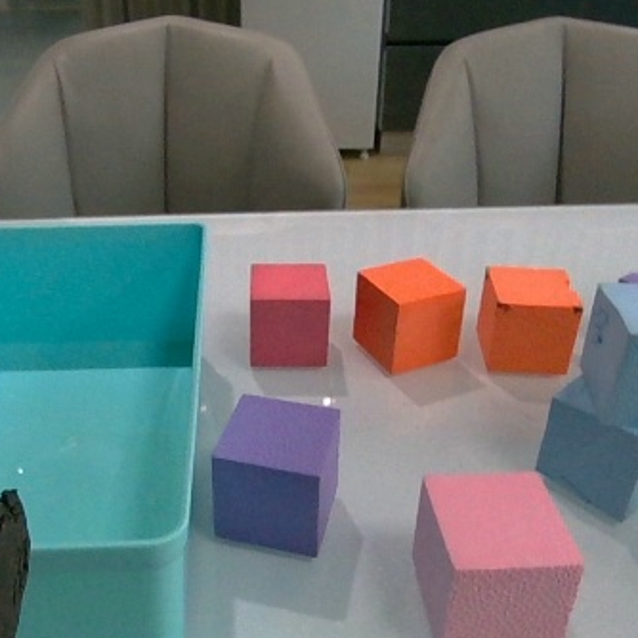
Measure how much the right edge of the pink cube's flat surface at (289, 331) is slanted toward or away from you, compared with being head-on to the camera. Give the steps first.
Normal (right, down, forward): x=0.08, y=0.52, z=-0.85
Result: away by 3 degrees

